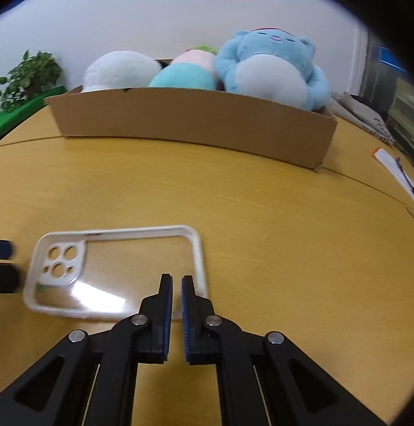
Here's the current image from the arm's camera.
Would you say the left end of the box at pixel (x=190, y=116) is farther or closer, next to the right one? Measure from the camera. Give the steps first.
Ends: left (x=45, y=121); right (x=331, y=151)
Axis, right to left (right, down, forward): [-0.97, -0.22, 0.08]
Result: Farther.

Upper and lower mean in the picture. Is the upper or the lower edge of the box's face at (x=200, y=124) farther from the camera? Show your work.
Normal (right, down, forward): [-0.22, 0.77, -0.60]
Result: Lower.

